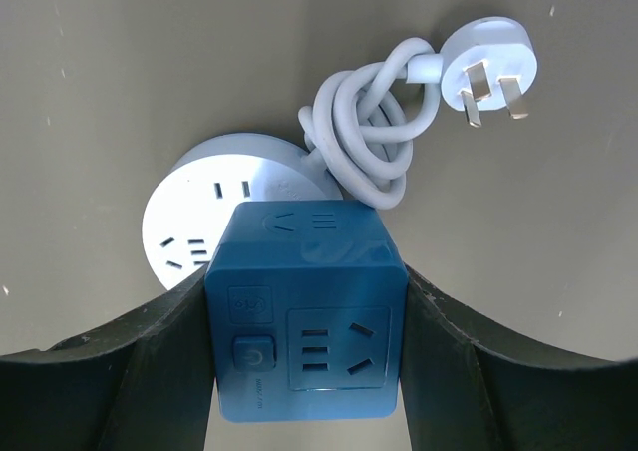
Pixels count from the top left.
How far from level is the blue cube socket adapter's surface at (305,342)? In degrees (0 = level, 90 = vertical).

12°.

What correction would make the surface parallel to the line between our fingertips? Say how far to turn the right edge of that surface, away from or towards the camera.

Turn it towards the camera by 1°.

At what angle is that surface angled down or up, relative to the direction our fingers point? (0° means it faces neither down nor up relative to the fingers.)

Up by 33°.

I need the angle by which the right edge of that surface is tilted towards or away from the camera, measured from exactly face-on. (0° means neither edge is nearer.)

0°.

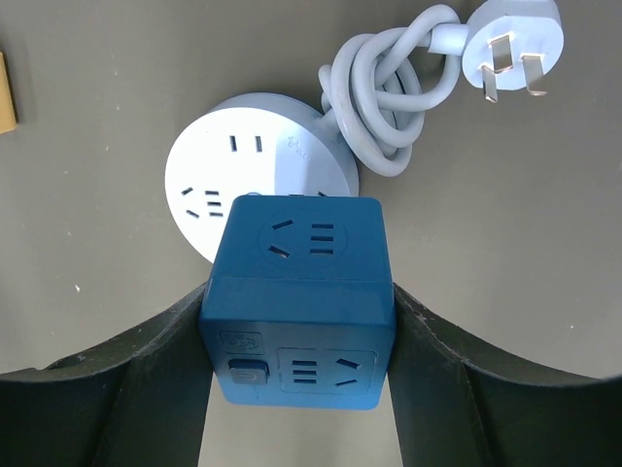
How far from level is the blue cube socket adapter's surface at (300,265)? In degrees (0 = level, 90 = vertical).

75°.

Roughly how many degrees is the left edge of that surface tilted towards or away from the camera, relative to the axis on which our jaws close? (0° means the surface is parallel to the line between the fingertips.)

Away by 2°.

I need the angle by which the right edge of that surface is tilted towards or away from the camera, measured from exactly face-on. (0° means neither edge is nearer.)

Towards by 3°.

